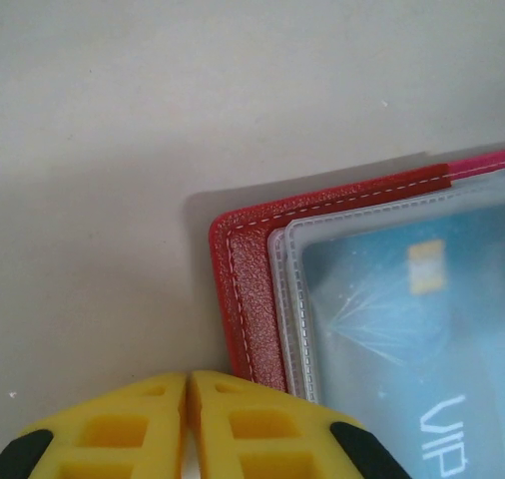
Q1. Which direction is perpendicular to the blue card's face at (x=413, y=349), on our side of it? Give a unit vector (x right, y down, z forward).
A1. x=0.32, y=0.14, z=-0.94

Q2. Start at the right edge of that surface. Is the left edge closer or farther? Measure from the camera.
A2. closer

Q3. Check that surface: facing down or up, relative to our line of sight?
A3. down

